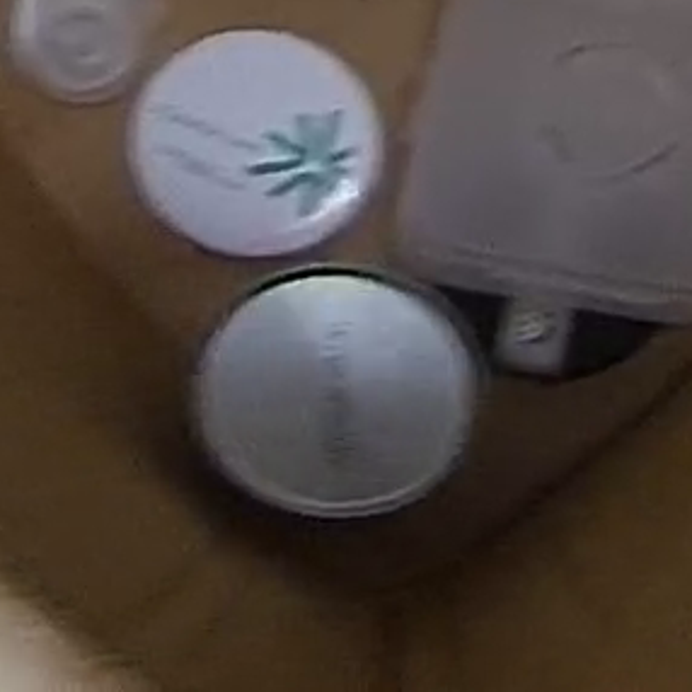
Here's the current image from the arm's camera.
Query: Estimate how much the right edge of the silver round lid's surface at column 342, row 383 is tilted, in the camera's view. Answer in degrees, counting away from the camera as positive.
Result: -5
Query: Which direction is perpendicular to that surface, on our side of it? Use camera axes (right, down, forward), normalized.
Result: (-0.08, -0.01, -1.00)
